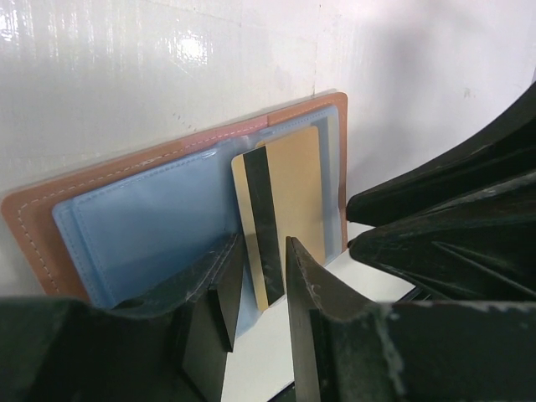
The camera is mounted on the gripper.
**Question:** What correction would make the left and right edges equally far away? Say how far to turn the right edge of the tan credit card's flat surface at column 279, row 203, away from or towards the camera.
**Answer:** Turn it towards the camera by 47 degrees

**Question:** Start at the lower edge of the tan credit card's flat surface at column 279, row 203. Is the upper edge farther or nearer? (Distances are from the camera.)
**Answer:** Nearer

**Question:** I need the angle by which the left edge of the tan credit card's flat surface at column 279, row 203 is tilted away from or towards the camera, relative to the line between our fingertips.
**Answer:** Towards the camera by 45 degrees

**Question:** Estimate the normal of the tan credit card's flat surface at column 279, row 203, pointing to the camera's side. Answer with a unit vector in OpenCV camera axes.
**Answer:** (0.69, 0.24, -0.68)

